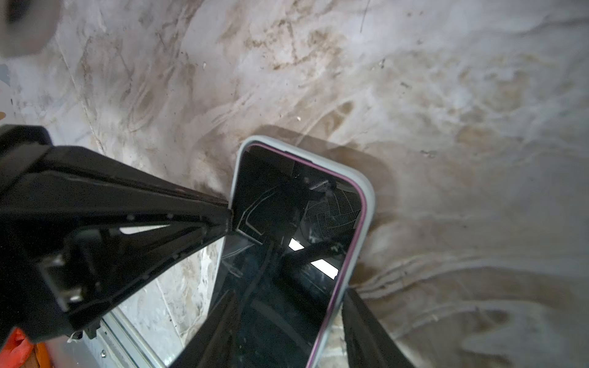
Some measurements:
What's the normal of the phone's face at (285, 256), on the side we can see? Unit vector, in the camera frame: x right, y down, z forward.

(-0.48, 0.08, -0.87)

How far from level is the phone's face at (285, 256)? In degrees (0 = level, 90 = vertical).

3 deg

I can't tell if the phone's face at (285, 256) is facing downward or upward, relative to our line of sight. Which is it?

Down

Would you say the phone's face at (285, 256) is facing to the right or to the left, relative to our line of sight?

Left

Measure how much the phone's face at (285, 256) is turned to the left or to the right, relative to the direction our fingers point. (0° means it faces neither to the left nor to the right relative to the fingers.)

Left by 32 deg

